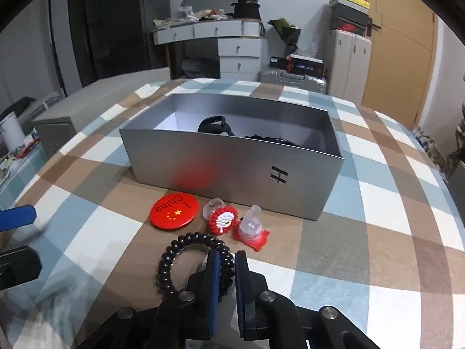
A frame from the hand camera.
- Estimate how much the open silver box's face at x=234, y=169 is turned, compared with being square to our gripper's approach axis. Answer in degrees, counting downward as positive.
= 33
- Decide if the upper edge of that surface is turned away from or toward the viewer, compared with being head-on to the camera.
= toward
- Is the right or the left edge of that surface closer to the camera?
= right
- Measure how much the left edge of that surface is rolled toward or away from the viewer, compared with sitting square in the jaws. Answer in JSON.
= {"direction": "away", "degrees": 18}
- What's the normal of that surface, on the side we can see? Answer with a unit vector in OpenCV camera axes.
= (-0.29, 0.59, -0.75)
